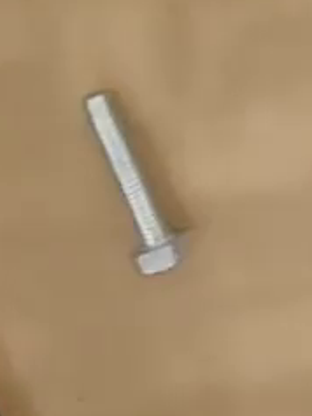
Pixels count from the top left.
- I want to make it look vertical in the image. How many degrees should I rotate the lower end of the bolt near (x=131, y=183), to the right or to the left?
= turn it 23 deg left
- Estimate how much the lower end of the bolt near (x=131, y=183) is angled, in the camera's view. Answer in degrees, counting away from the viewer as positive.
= 6
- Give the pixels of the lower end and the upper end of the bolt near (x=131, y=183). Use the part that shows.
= (x=168, y=270) and (x=93, y=93)
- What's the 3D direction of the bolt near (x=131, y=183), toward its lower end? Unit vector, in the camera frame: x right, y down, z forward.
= x=0.38, y=0.91, z=0.14
